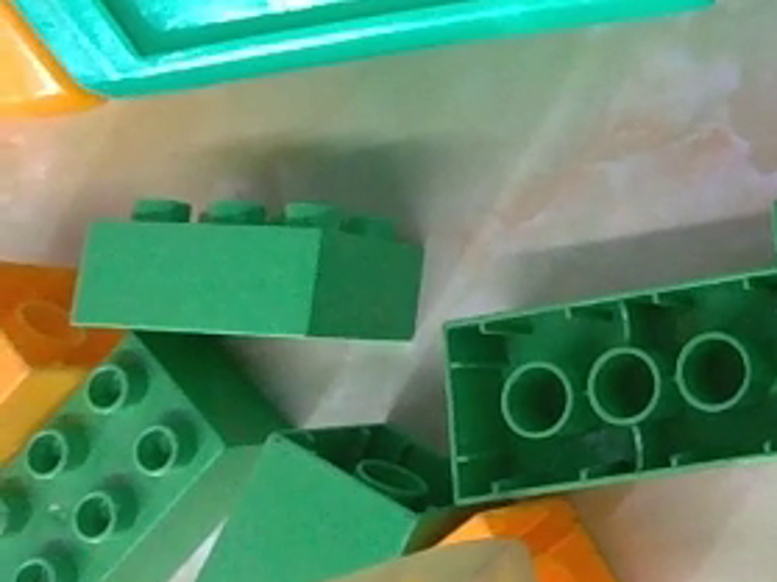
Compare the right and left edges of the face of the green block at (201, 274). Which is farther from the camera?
left
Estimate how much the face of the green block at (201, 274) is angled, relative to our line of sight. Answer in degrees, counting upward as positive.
8
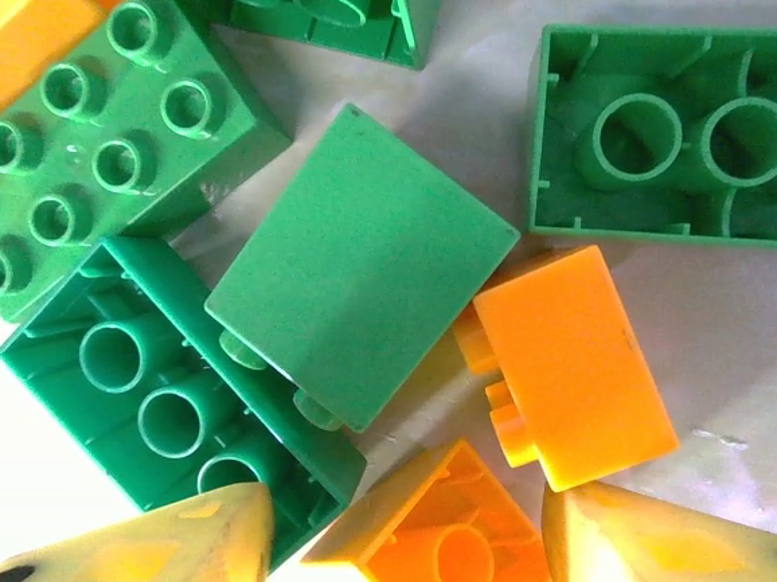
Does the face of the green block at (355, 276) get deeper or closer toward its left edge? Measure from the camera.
deeper
